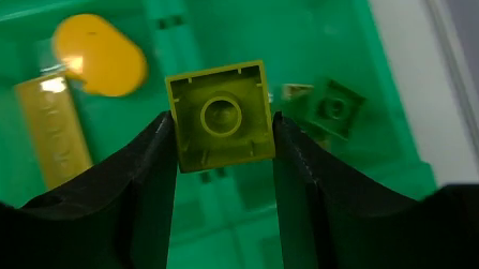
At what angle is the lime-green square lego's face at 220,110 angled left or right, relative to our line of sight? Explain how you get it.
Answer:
Normal (right, down, forward): [0.12, 0.10, -0.99]
Result: Right by 5 deg
